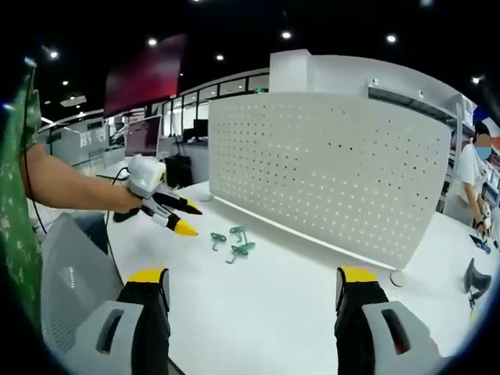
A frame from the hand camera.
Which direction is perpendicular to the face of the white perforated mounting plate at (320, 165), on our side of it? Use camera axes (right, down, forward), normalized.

x=-0.63, y=0.25, z=-0.73

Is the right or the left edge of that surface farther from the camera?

the left edge

